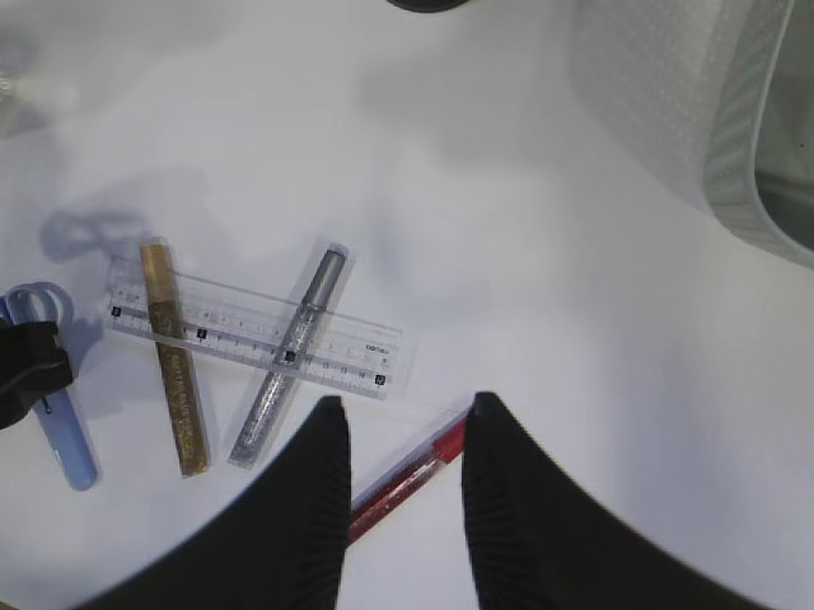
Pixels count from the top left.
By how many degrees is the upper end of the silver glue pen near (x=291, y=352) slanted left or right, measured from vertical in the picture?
right by 24 degrees
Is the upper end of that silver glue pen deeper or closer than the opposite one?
closer
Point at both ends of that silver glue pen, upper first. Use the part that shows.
(x=339, y=246) and (x=239, y=466)
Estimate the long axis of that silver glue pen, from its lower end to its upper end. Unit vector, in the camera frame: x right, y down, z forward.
x=0.42, y=-0.90, z=-0.14
